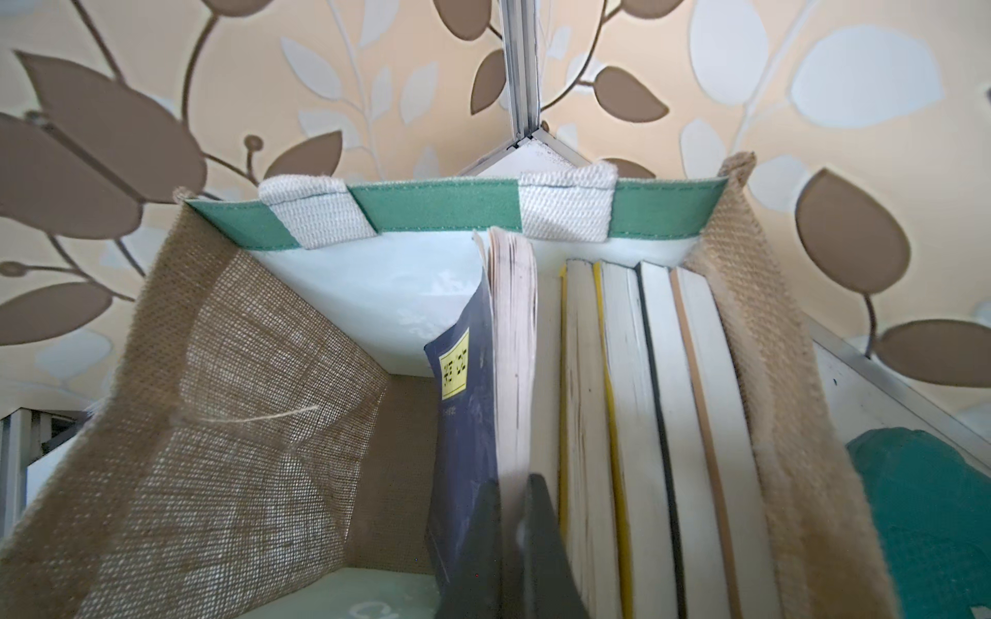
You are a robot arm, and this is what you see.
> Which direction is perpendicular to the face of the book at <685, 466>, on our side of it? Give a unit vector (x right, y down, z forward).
(0.01, -0.43, -0.90)
